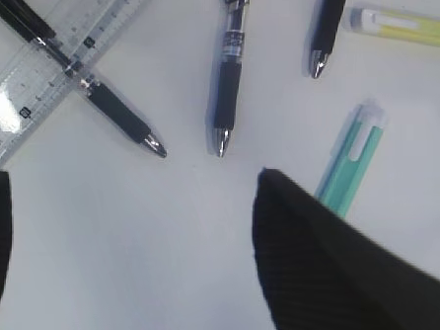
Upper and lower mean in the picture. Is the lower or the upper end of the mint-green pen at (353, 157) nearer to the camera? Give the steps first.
Ends: upper (378, 103); lower (329, 211)
Axis, lower to upper (right, down, forward): (0.45, -0.89, 0.09)
Result: Lower.
